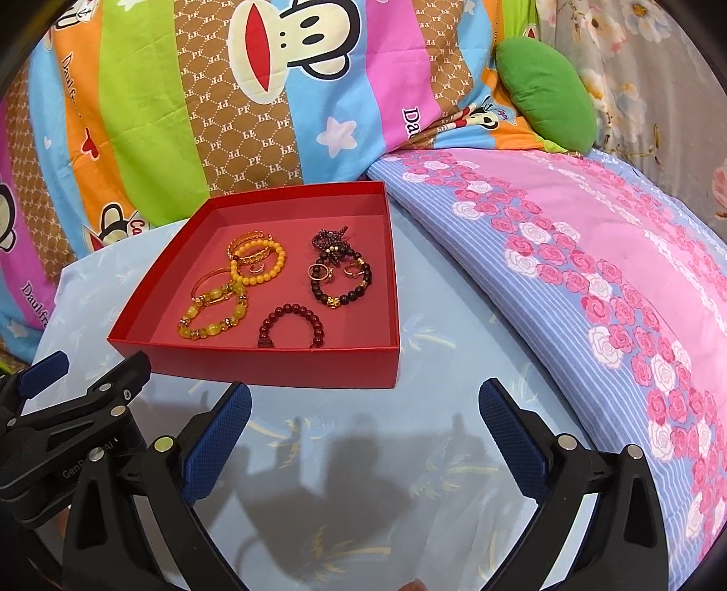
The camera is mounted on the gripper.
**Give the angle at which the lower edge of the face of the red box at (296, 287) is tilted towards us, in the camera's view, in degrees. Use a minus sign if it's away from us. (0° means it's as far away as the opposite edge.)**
47

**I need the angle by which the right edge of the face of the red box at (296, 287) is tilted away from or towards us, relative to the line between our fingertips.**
Towards by 2 deg

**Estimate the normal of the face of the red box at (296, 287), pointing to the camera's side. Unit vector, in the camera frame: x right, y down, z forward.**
x=-0.04, y=-0.70, z=-0.71

